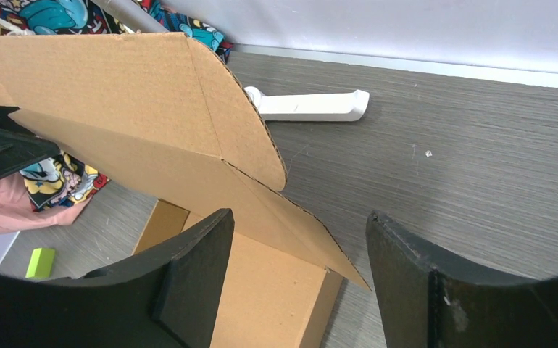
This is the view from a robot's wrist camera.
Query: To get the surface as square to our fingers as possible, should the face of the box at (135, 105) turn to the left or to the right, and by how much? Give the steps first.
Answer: Normal (right, down, forward): x=-0.56, y=0.62, z=-0.55
Fingers: x=0.05, y=-0.76, z=0.65
Result: Turn it 31 degrees to the right
